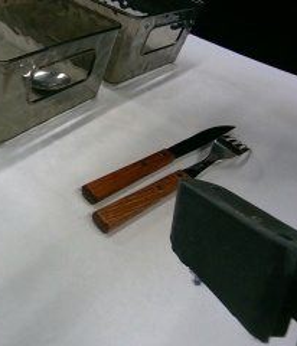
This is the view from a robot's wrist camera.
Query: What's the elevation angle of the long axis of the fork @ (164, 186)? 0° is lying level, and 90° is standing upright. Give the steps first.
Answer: Ends: right (242, 140); left (96, 225)
Axis, left to right (right, down, forward): (0.60, -0.34, 0.73)
Up: (0.38, -0.69, -0.62)
Result: 0 degrees
